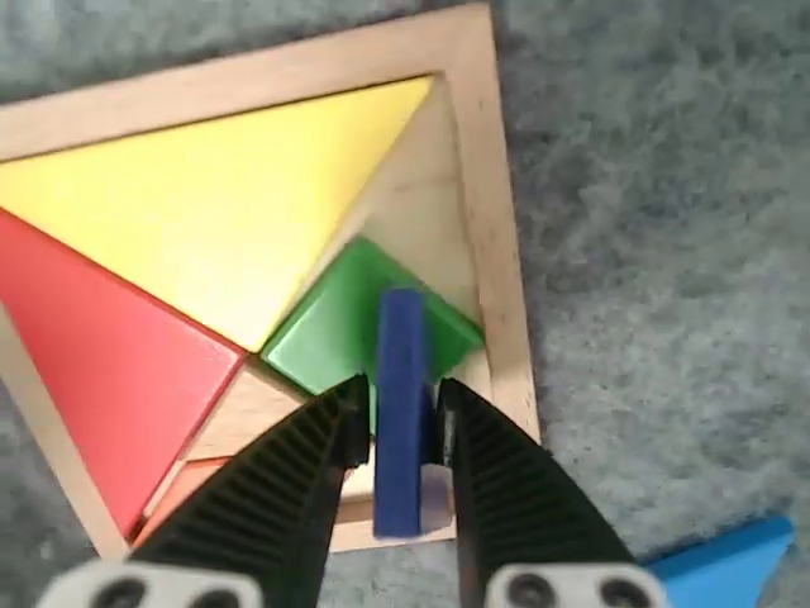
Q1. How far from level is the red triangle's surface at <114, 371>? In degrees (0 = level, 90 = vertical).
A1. 2°

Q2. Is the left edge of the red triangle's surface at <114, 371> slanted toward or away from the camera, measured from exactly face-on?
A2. away

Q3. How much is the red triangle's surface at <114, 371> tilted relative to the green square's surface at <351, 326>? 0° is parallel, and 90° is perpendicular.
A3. 6°

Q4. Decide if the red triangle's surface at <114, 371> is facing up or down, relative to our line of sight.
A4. down

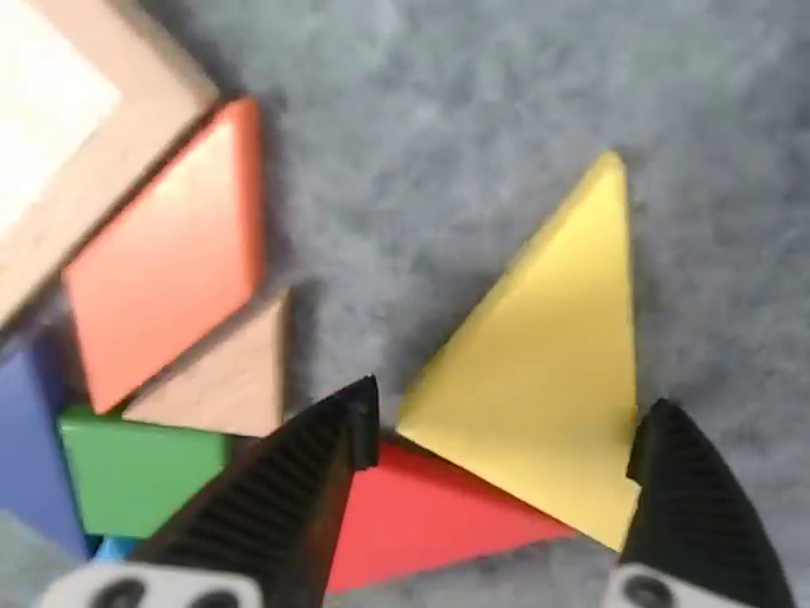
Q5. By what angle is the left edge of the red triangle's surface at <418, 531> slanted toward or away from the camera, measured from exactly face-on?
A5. away by 6°

